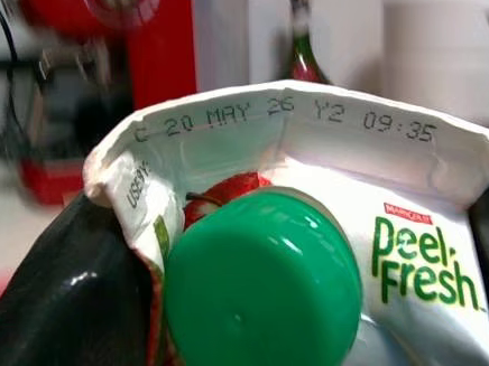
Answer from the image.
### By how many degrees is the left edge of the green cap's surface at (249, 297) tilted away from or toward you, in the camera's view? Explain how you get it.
Normal (right, down, forward): x=-0.34, y=0.20, z=-0.92
Result: 21 degrees away

